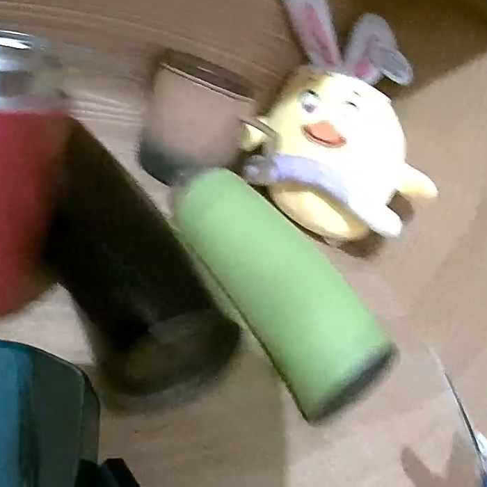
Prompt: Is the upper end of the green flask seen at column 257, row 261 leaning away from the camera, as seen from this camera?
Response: yep

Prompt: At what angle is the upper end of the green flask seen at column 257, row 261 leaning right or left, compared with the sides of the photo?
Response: 37° left

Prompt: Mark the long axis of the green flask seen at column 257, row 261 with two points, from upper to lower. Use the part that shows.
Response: column 142, row 135 and column 348, row 406

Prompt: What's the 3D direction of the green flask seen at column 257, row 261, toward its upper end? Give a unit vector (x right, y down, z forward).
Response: (-0.54, -0.64, 0.54)

